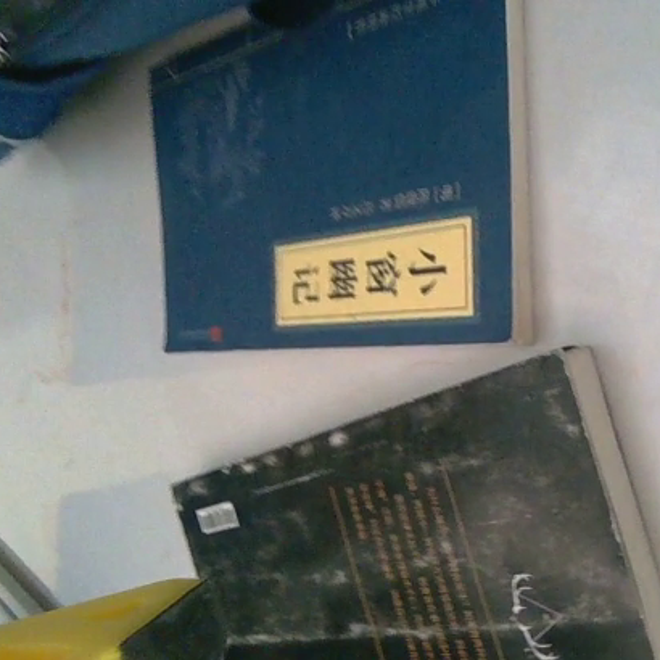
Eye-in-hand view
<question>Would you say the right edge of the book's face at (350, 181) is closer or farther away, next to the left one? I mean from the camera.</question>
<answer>Closer.</answer>
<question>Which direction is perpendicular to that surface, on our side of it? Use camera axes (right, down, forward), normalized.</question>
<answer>(-0.73, 0.01, -0.69)</answer>
